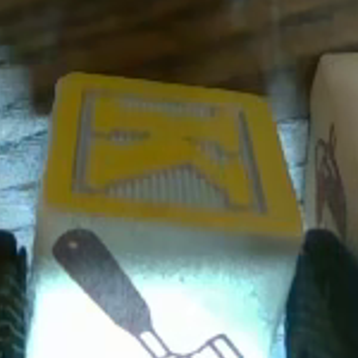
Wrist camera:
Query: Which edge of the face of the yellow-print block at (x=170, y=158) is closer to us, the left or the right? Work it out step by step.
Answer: Normal (right, down, forward): [0.14, -0.73, -0.66]
Result: left
